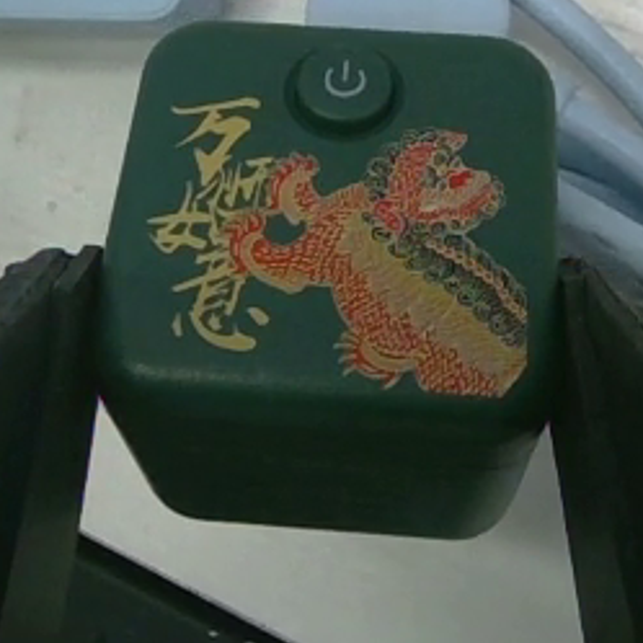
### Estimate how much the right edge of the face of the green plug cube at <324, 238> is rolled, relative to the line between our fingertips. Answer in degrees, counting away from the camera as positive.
-1

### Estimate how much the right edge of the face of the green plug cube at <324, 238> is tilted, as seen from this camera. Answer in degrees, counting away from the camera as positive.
-2

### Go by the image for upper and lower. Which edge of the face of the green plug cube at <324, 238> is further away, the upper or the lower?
Upper

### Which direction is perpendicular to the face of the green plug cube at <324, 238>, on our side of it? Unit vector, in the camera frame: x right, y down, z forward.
[-0.04, -0.41, -0.91]

